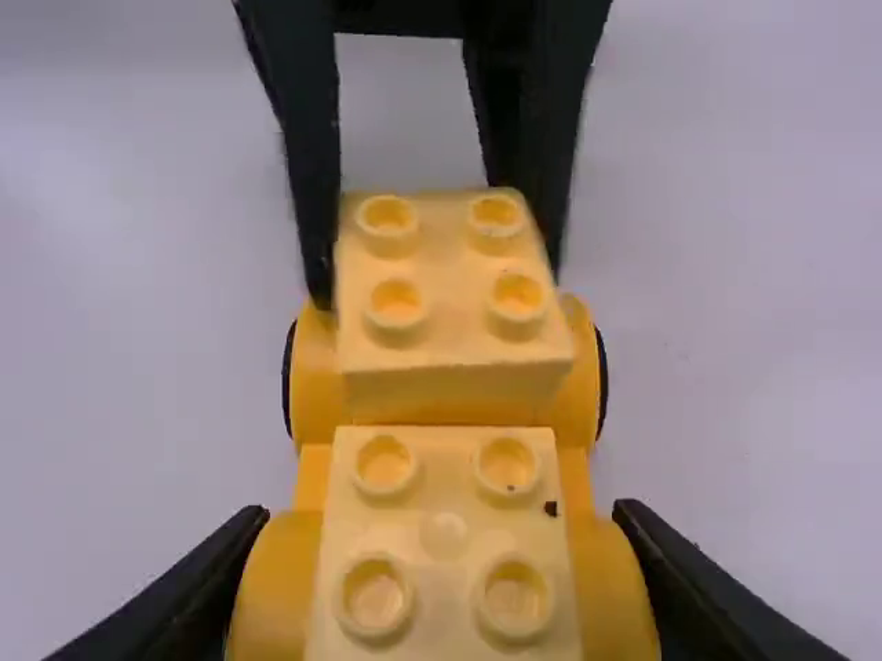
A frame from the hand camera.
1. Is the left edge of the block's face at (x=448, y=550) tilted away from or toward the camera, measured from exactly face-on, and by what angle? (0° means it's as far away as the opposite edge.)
2° toward the camera
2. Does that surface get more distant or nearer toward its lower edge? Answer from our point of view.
nearer
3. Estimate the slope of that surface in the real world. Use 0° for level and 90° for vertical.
1°
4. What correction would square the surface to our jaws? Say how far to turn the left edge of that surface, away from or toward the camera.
turn it 2° away from the camera
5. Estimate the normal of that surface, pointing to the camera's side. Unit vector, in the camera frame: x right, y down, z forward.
(0.02, -0.62, -0.79)
